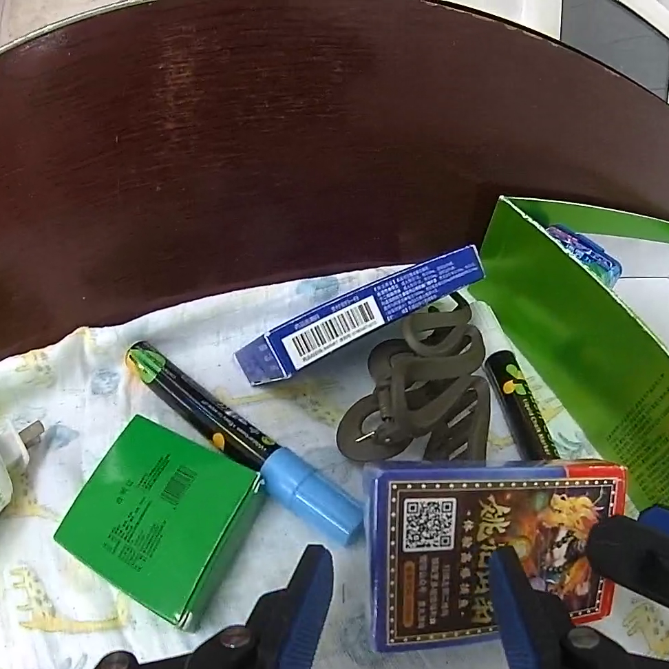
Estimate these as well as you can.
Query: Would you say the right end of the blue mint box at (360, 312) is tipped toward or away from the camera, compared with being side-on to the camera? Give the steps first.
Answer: Ends: right (480, 259); left (244, 373)
Axis, left to right (right, down, forward): [0.80, -0.41, 0.43]
Result: Away
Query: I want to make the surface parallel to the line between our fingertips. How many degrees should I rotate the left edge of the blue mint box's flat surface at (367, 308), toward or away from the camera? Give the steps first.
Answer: Normal (right, down, forward): [0.41, -0.15, -0.90]
Line between the fingertips: [0.98, -0.02, -0.18]
Result: Turn it 35° away from the camera
